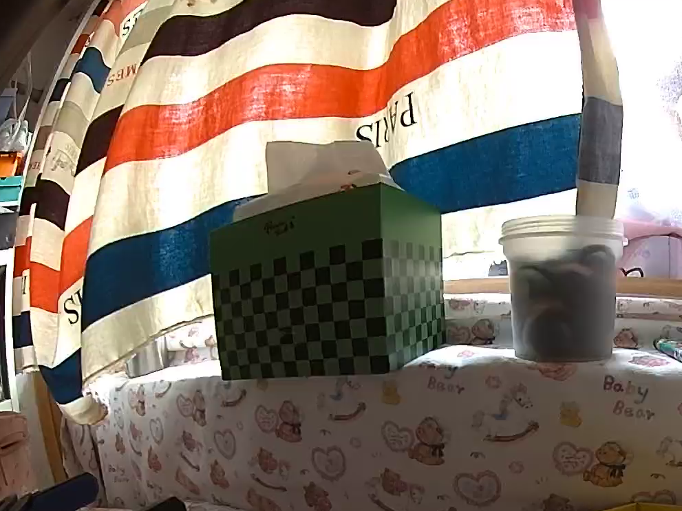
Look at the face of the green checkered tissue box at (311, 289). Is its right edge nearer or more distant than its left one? nearer
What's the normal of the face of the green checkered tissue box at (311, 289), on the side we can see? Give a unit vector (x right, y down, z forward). [-0.52, -0.02, -0.85]
